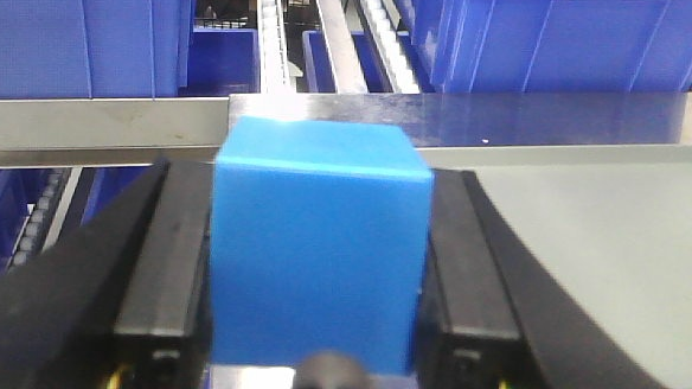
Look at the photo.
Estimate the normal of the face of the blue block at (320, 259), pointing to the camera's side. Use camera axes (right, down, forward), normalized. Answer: x=0.06, y=0.60, z=-0.80
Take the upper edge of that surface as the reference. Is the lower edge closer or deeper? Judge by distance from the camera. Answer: Deeper.
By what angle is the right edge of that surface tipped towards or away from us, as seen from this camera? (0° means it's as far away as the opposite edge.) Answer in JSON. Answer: {"direction": "away", "degrees": 2}
